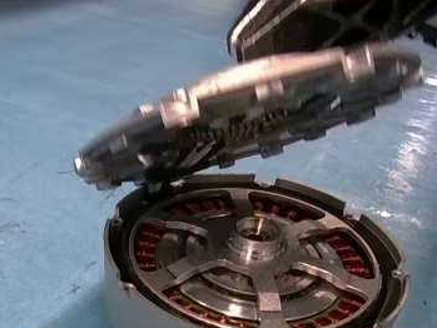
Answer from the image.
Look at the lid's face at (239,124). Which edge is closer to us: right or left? The left edge
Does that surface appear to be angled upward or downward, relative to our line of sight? Downward
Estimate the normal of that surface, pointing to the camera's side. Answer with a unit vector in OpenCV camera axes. x=0.26, y=0.93, z=-0.25
